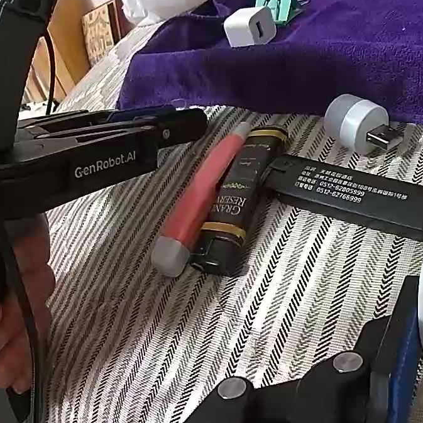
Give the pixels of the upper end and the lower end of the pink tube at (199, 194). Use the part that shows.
(244, 120) and (161, 273)
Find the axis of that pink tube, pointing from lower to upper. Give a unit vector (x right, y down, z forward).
(0.45, -0.80, 0.41)
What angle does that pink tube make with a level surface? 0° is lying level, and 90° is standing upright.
0°
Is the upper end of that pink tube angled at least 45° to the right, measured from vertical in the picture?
no
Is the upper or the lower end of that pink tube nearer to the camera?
the lower end
